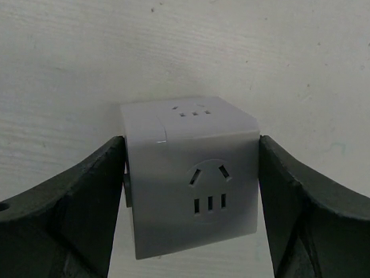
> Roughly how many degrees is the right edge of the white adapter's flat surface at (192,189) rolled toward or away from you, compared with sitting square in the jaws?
Away from me by 18°
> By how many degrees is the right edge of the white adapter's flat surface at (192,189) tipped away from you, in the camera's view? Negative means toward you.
17
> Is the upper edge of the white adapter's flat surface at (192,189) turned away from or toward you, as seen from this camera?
Toward me
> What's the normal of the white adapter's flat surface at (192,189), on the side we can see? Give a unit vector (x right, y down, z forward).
(0.24, 0.33, -0.91)
